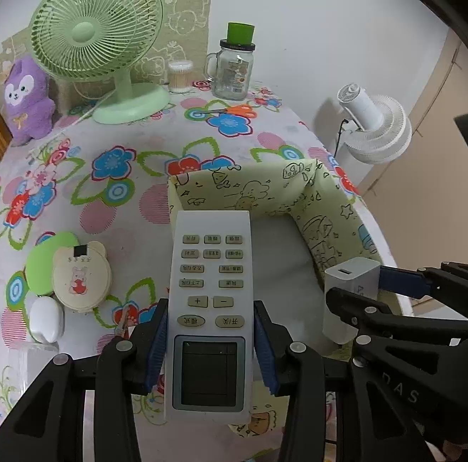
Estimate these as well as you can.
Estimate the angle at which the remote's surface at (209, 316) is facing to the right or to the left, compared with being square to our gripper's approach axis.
5° to the left

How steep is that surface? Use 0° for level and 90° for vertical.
6°

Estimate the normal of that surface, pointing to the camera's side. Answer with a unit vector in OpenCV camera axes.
x=0.05, y=-0.49, z=-0.87

